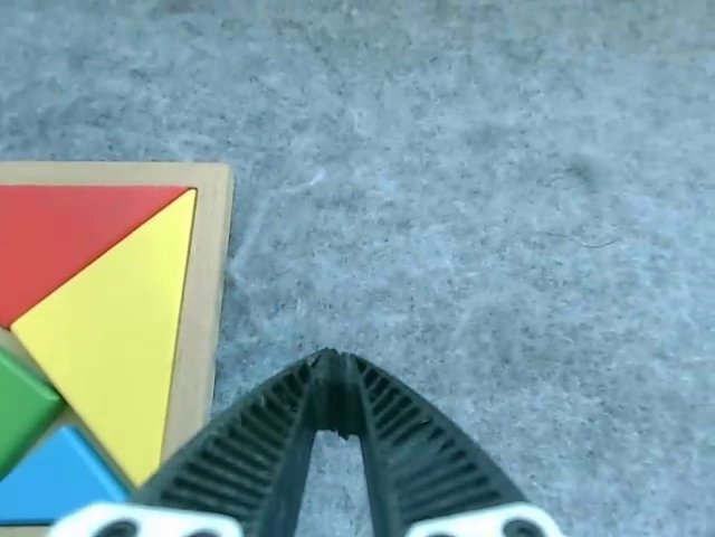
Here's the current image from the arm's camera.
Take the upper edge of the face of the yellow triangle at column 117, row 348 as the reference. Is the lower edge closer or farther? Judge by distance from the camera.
closer

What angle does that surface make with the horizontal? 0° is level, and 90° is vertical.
1 degree

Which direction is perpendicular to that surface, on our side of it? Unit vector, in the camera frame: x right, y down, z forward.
[0.03, -0.37, -0.93]

